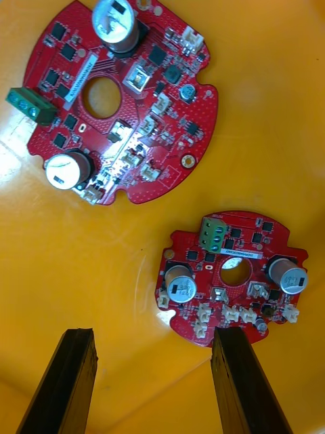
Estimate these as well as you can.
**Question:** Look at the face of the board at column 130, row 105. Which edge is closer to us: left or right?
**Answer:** right

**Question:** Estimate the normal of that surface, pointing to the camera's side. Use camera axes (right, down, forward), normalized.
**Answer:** (-0.08, 0.29, -0.95)

